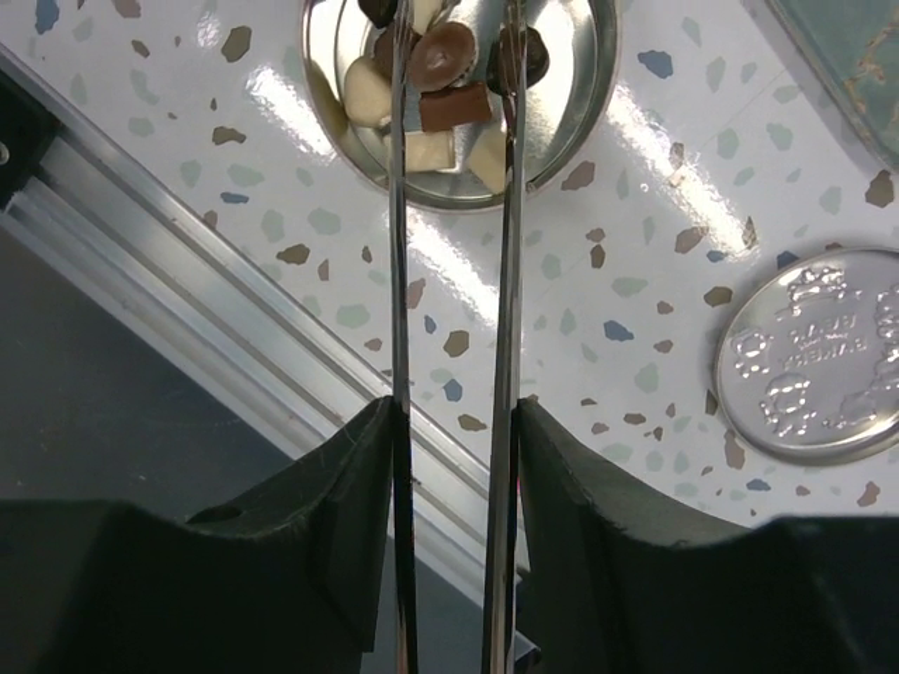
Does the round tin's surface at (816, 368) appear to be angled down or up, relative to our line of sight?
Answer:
Down.
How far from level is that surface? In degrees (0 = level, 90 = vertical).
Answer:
0 deg.
